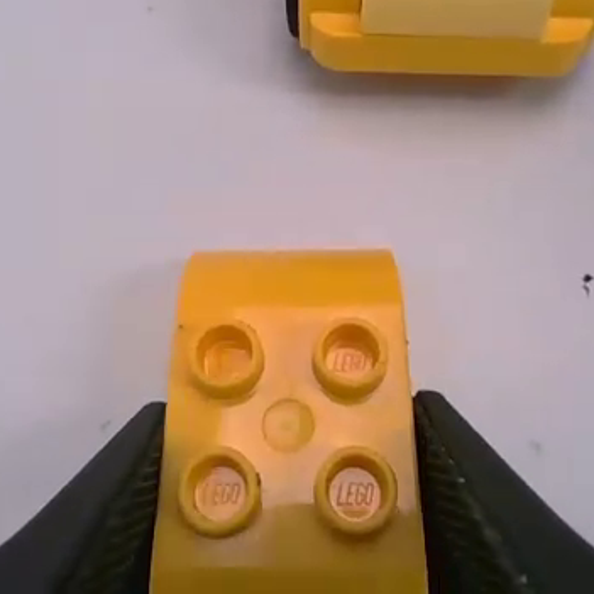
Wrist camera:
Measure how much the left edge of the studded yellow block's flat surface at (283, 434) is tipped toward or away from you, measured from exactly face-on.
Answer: 0 degrees
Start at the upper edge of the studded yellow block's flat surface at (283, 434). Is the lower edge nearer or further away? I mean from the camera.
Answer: nearer
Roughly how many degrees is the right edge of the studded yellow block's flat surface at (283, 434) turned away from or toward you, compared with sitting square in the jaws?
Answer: 1 degree away from me
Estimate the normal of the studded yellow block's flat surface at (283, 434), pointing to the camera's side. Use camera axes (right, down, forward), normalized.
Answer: (0.01, -0.35, -0.94)
